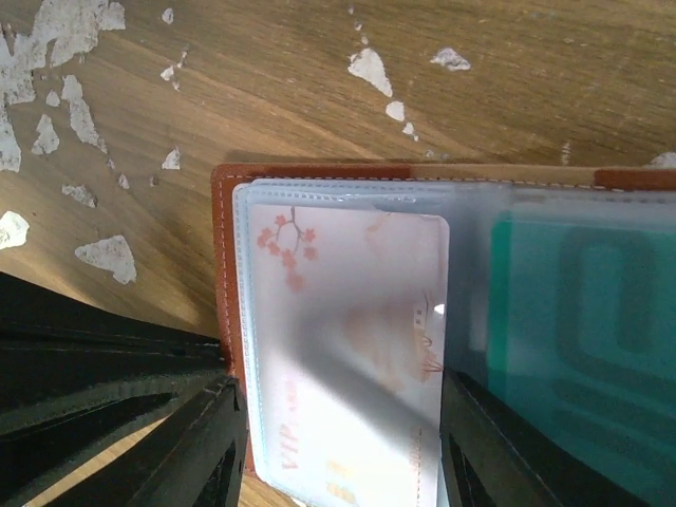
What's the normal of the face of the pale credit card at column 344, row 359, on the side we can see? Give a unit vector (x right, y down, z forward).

[-0.47, 0.20, -0.86]

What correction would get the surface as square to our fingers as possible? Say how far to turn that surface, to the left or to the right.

Turn it 28° to the right

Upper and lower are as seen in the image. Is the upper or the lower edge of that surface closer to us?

The upper edge

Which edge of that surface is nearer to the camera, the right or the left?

The right edge

